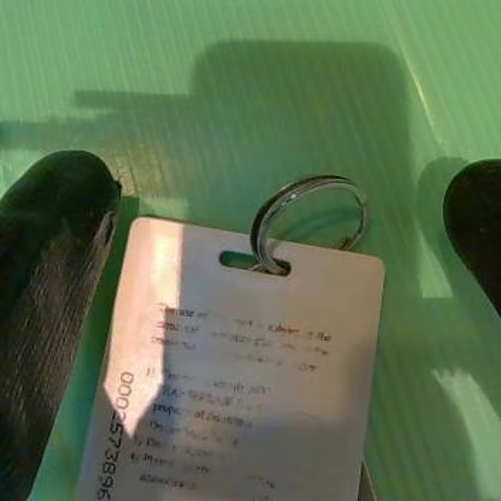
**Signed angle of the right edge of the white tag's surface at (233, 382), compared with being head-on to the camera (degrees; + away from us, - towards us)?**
0

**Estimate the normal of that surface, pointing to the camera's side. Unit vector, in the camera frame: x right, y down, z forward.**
x=0.02, y=-0.13, z=-0.99

